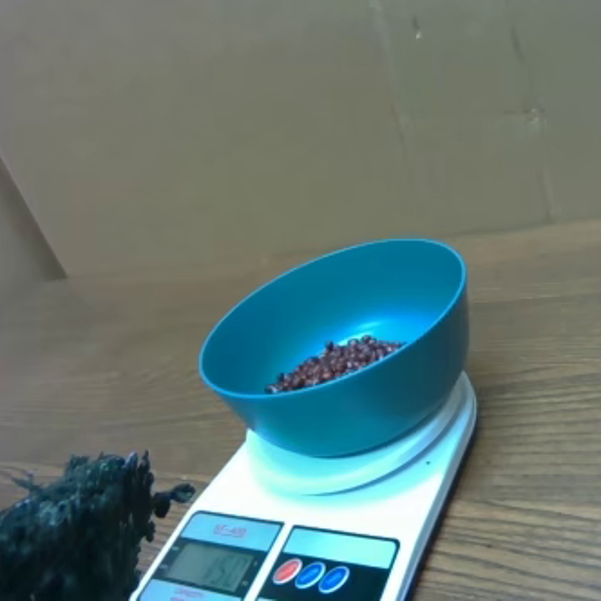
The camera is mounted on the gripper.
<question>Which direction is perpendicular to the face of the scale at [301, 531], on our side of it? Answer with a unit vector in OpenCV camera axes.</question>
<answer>x=-0.40, y=-0.79, z=-0.45</answer>
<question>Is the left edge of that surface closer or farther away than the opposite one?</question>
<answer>farther away</answer>
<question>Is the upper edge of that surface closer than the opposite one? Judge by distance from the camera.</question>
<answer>no</answer>
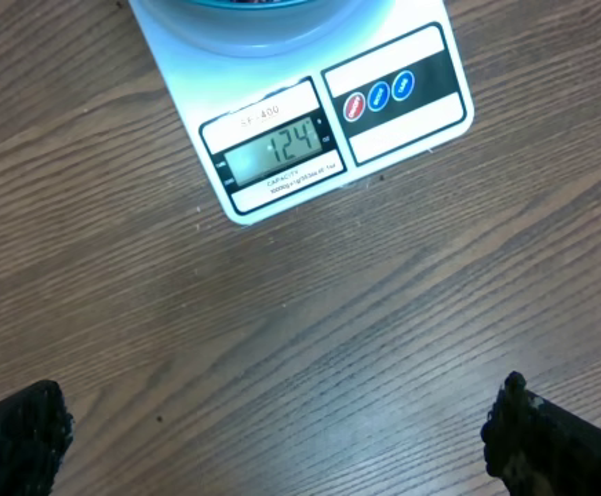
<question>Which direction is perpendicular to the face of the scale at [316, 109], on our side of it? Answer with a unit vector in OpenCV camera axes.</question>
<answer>x=0.07, y=0.27, z=-0.96</answer>
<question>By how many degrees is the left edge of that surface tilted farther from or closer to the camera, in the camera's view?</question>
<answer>closer by 6°</answer>
